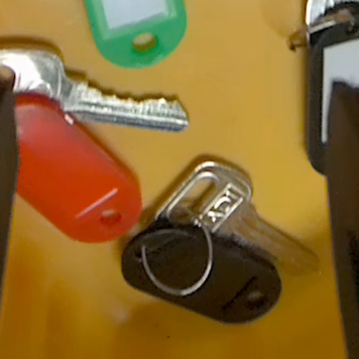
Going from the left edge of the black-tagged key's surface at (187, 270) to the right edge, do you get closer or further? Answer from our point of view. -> further
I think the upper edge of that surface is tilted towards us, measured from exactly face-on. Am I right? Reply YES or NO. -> YES
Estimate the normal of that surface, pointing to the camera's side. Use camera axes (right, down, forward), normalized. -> [0.19, 0.72, -0.67]
